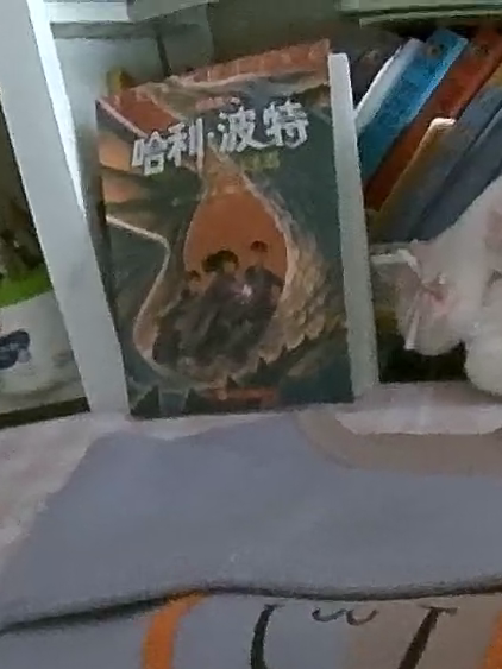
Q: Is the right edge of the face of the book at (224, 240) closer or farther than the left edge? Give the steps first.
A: Normal (right, down, forward): (-0.50, 0.09, -0.86)
Result: Closer.
